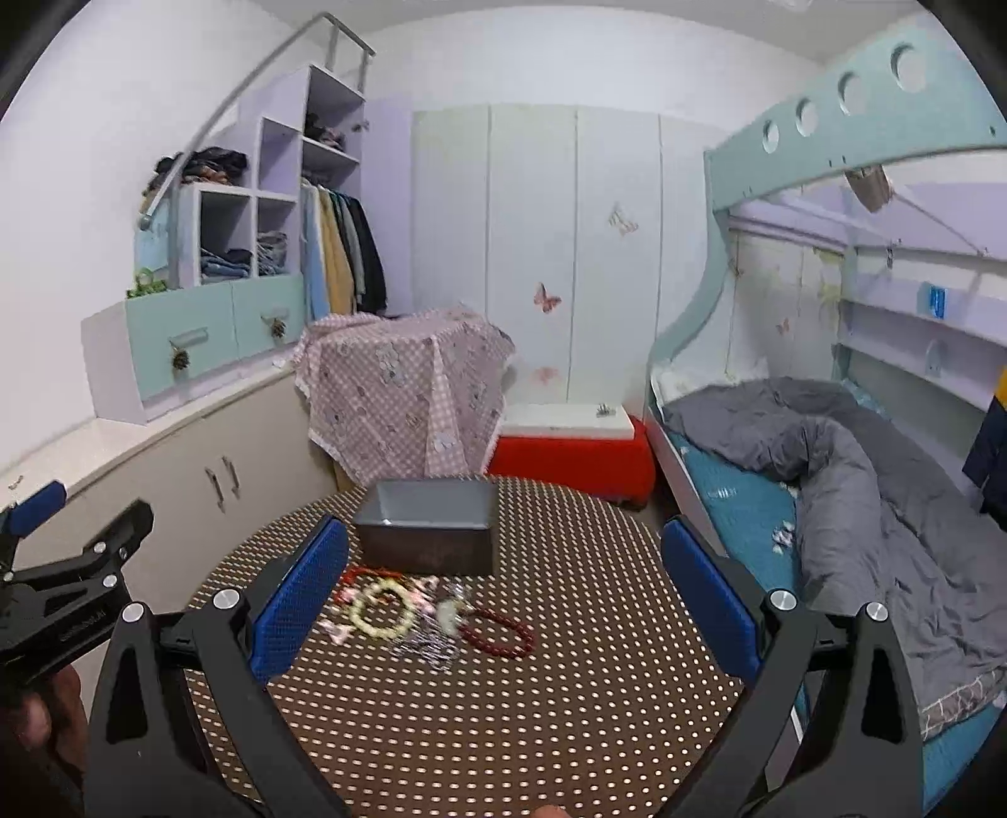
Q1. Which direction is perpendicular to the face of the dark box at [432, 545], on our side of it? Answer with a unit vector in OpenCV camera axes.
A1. [0.00, 0.32, -0.95]

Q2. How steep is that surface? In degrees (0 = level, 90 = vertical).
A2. 90 deg

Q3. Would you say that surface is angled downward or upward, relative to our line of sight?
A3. down

